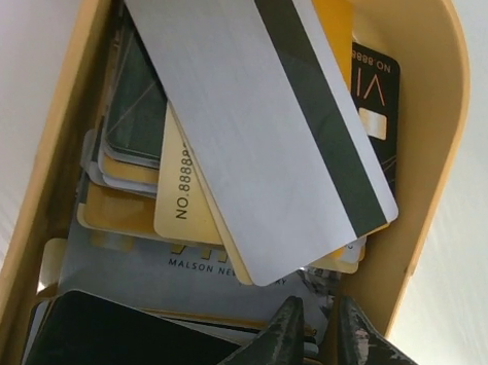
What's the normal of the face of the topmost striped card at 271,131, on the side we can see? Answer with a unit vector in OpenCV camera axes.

(0.22, -0.09, -0.97)

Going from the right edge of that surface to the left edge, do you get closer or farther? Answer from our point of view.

closer

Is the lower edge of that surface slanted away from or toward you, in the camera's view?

toward

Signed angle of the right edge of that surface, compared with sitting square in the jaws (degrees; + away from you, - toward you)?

23

